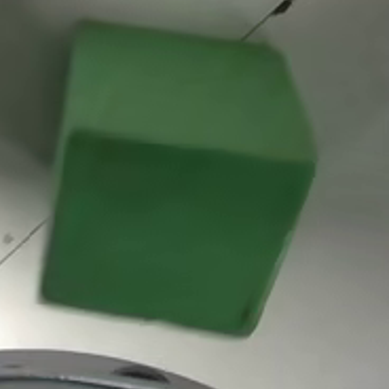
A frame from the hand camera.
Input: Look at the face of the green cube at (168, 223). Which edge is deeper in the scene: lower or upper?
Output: Lower.
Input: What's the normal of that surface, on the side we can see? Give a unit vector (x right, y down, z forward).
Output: x=0.05, y=0.59, z=-0.81
